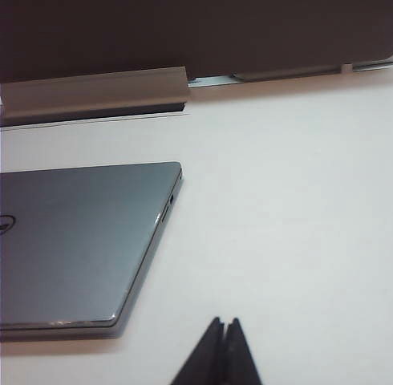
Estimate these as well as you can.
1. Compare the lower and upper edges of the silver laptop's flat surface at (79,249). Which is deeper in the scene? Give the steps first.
Normal (right, down, forward): [-0.17, -0.83, -0.53]
Result: Upper
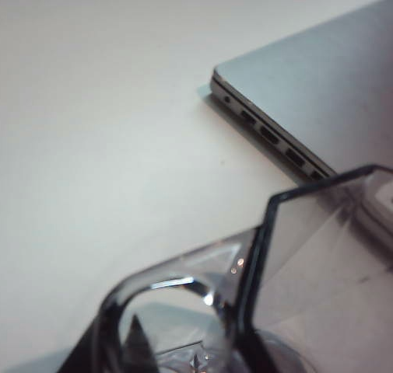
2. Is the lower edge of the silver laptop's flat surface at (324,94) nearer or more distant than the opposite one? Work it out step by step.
Normal (right, down, forward): [0.29, -0.58, -0.76]
Result: Nearer
